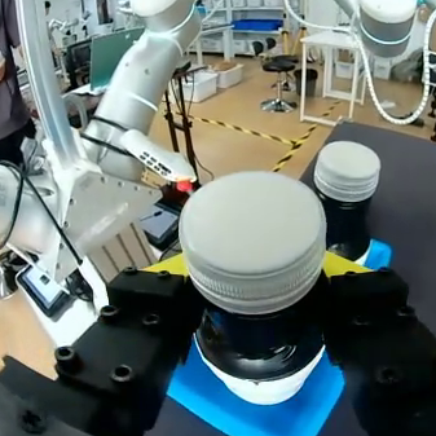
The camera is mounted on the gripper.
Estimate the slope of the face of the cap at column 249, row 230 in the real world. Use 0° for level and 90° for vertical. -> 10 degrees
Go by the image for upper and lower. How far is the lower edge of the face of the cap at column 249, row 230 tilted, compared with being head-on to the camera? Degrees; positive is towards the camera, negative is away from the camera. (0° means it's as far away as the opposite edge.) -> 31
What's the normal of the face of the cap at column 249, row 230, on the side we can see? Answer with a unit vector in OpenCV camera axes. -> (-0.17, -0.56, -0.81)
